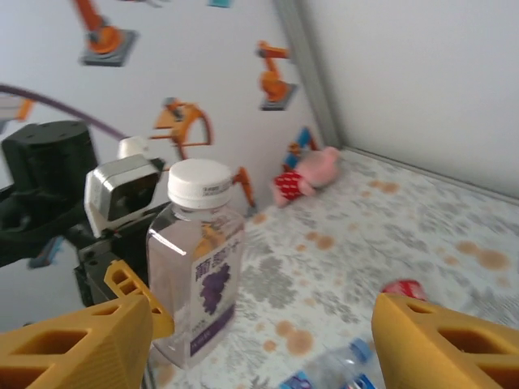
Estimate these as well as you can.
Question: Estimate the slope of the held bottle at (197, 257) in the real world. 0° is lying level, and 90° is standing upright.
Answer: 58°

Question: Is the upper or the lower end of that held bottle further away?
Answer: Lower

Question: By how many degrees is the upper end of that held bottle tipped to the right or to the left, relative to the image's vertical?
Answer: 0°

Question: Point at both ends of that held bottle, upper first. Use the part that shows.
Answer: (198, 158) and (197, 367)

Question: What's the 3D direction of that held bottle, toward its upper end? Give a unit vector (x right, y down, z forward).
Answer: (0.08, -0.93, -0.35)

